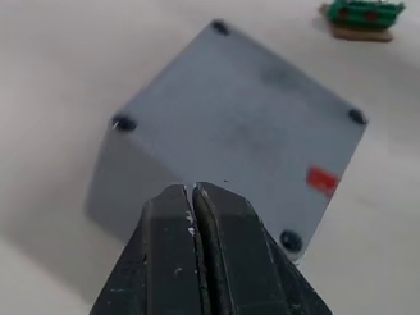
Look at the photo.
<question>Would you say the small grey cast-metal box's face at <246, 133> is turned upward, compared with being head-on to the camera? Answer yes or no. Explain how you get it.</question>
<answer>Normal (right, down, forward): (0.35, -0.56, -0.75)
Result: yes</answer>
